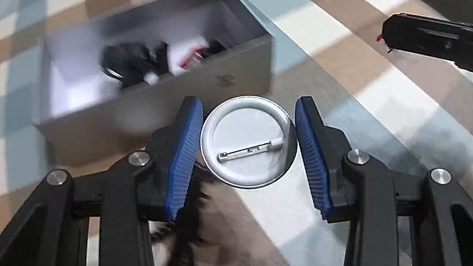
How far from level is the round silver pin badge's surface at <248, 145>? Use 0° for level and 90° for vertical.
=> 14°
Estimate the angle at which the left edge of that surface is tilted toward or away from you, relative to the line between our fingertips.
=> away from me by 4°
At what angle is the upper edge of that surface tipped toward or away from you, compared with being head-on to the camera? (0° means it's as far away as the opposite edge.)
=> away from me by 12°
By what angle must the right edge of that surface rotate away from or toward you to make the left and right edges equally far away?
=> turn it away from me by 3°
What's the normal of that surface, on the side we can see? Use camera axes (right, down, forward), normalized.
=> [-0.09, -0.25, -0.96]
